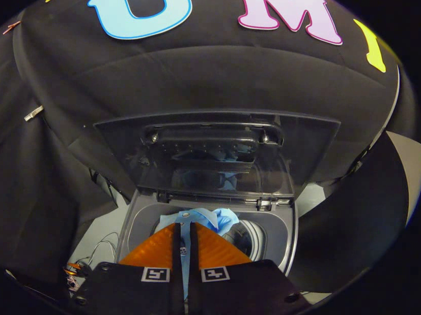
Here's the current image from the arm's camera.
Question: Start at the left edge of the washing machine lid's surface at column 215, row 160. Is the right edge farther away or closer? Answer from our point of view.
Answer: Closer.

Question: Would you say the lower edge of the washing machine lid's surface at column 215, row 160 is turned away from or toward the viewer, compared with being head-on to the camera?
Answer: Away from the viewer.

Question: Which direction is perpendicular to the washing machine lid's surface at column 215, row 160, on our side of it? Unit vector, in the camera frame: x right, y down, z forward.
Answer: [-0.15, 0.72, -0.67]

